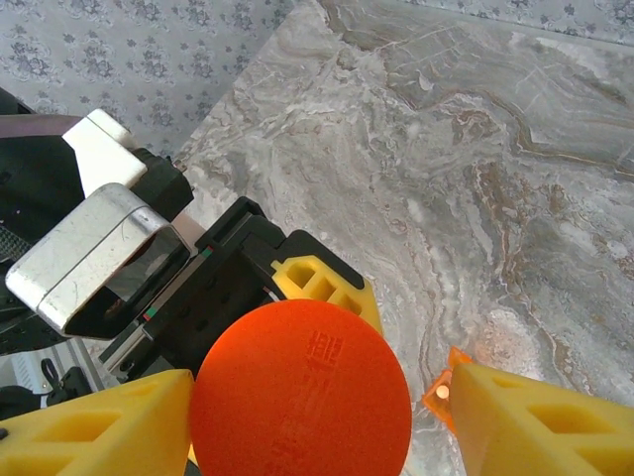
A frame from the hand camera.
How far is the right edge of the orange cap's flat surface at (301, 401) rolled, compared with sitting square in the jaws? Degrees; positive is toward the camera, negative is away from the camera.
-2
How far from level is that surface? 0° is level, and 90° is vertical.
28 degrees
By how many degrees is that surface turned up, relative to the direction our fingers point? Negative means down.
43
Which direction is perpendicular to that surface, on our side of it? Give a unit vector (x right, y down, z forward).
(0.01, -0.30, -0.95)
